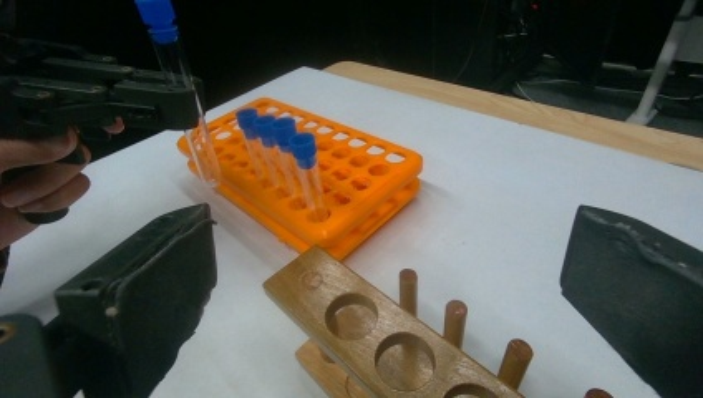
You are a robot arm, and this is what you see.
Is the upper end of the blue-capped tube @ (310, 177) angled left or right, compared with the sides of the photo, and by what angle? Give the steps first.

Ends: upper (300, 133); lower (319, 221)
Result: Left by 12 degrees

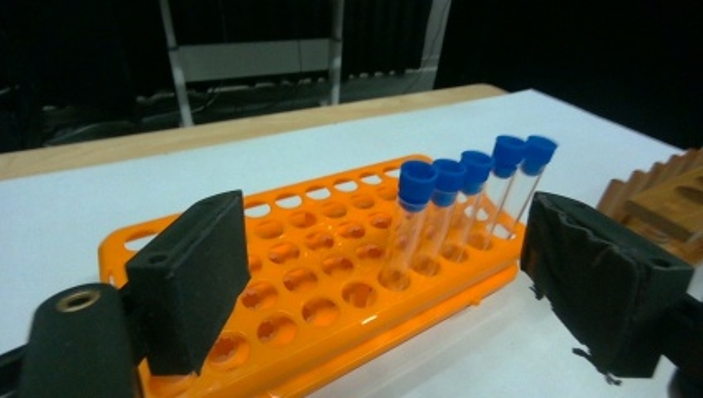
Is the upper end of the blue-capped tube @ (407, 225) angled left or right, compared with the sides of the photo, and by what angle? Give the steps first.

Ends: upper (422, 161); lower (391, 289)
Result: Right by 14 degrees

